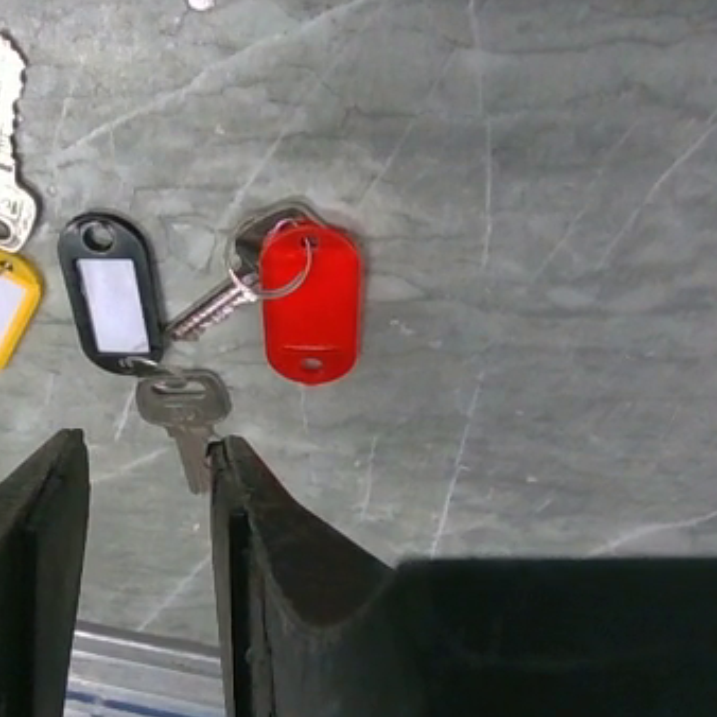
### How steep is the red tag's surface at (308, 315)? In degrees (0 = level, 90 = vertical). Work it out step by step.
Normal (right, down, forward): [-0.04, 0.72, -0.69]
Up: [-0.04, 0.70, -0.72]
Result: 2 degrees

